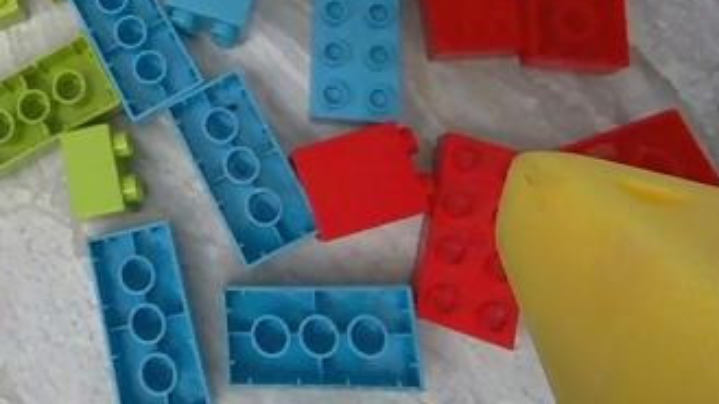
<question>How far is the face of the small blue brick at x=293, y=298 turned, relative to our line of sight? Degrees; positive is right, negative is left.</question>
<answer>2</answer>
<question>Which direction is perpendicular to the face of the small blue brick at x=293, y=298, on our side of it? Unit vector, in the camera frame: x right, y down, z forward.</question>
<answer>x=0.11, y=-0.19, z=-0.98</answer>
